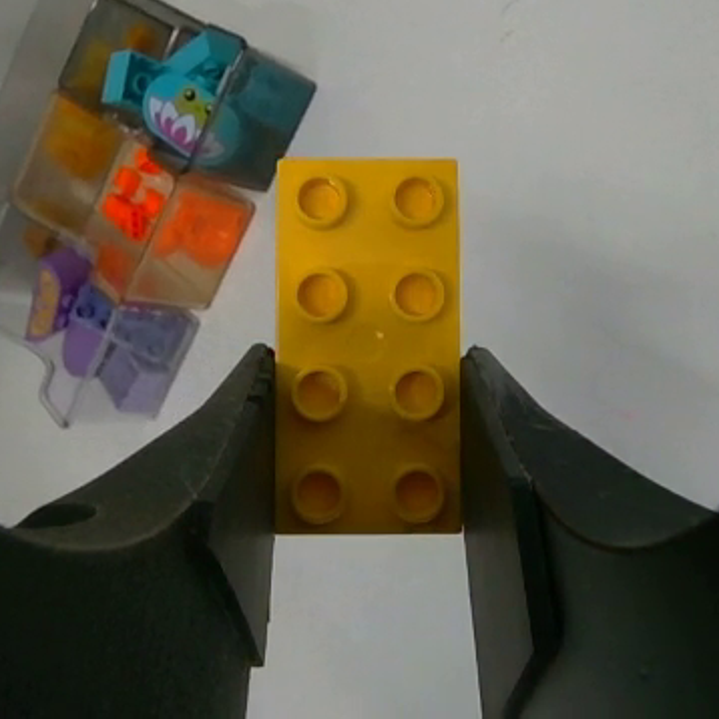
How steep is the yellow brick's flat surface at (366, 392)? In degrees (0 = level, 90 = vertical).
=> 38°
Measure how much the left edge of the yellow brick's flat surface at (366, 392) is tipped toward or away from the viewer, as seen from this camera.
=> toward the viewer by 1°
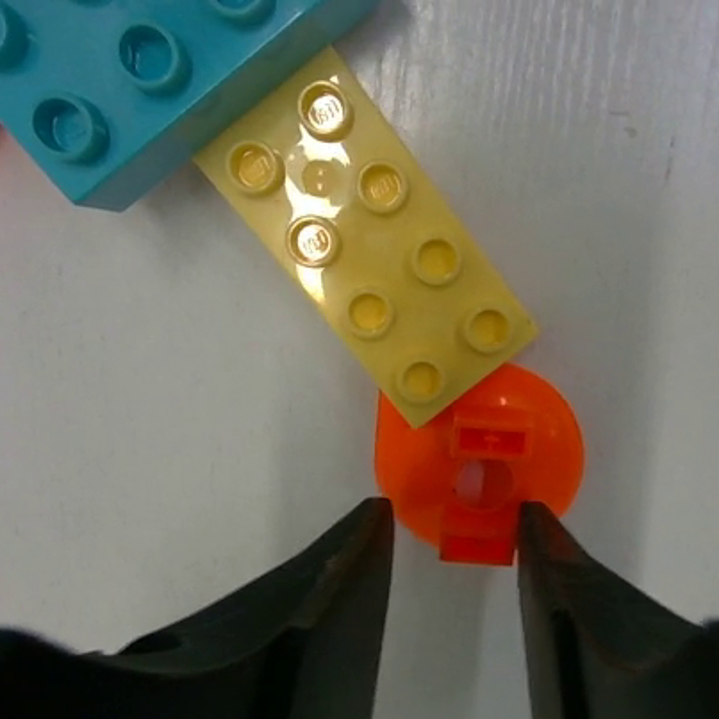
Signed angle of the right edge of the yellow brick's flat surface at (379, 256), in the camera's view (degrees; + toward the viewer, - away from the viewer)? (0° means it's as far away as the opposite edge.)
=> 4
